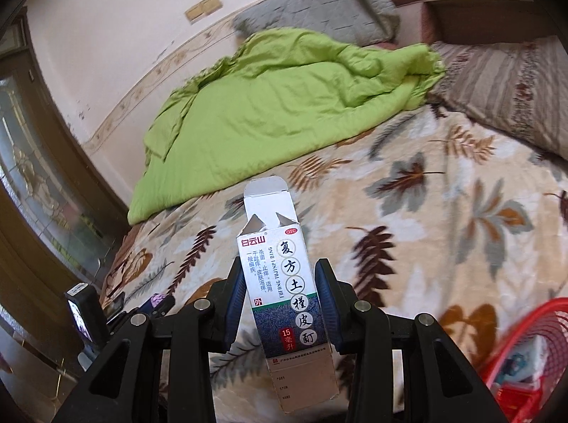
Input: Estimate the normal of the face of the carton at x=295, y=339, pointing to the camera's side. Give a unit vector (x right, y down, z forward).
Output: x=0.13, y=-0.25, z=-0.96
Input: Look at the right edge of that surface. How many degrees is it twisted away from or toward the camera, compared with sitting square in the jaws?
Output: away from the camera by 6°
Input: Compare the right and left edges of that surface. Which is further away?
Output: the right edge
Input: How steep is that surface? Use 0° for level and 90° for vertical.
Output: 49°
